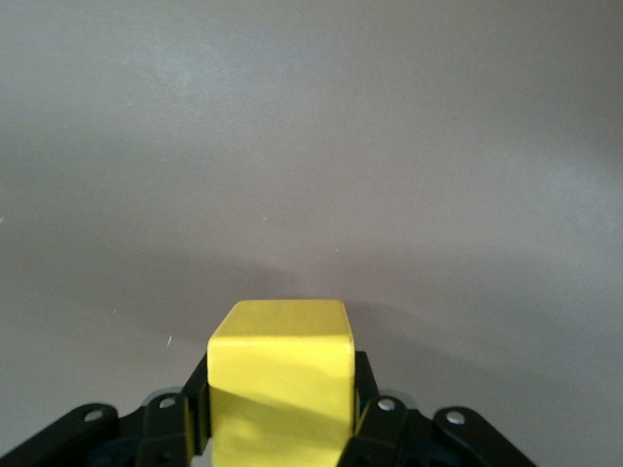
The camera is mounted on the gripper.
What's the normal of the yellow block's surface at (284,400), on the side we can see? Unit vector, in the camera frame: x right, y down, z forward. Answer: x=-0.01, y=0.04, z=-1.00
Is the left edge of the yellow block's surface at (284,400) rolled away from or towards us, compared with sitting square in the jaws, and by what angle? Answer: 1 degree away.
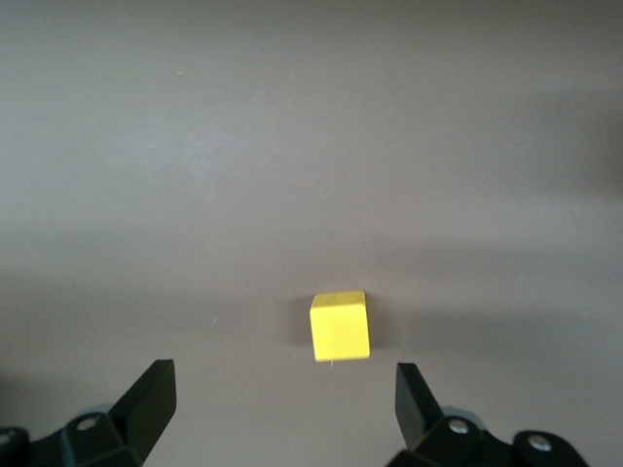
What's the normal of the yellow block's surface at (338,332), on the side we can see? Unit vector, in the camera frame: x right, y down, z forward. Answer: x=-0.09, y=0.11, z=-0.99
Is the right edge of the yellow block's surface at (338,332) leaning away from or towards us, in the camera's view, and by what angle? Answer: 1 degree towards.
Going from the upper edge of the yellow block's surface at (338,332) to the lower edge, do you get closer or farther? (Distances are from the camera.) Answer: Farther.
